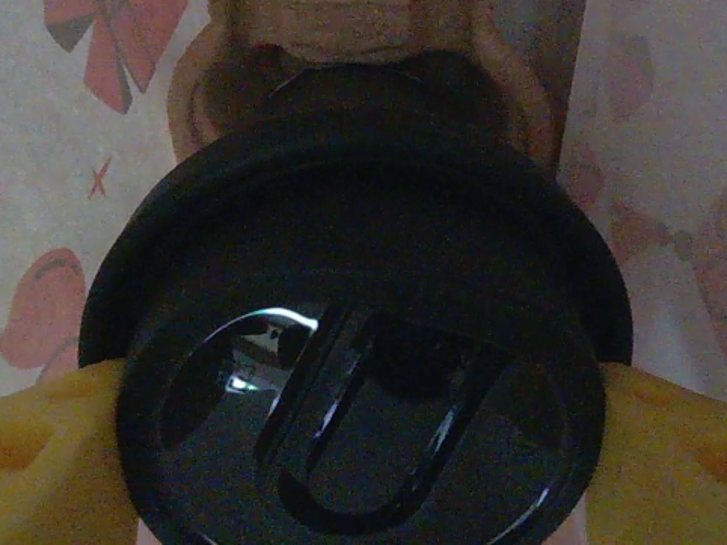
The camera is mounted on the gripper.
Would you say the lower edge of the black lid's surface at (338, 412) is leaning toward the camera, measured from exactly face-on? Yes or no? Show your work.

Normal (right, down, forward): (0.04, 0.54, -0.84)
Result: No

